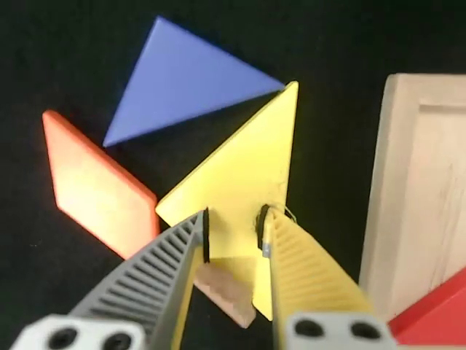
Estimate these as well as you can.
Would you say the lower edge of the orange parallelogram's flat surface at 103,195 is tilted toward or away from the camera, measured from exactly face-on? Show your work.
Normal (right, down, forward): x=0.03, y=0.25, z=-0.97
Result: away from the camera
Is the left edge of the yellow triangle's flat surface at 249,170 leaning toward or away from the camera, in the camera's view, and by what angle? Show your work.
Normal (right, down, forward): x=0.01, y=0.25, z=-0.97
Result: 4° toward the camera
